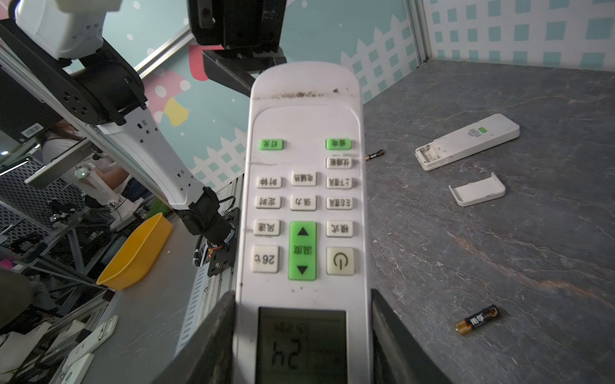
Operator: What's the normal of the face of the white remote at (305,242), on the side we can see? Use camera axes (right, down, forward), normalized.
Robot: x=-0.04, y=-0.18, z=-0.98
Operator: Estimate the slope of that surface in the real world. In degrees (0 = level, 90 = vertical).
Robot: 46°
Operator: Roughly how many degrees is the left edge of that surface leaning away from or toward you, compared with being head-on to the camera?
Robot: 3° away
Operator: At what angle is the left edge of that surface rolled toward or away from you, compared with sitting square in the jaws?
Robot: 4° away
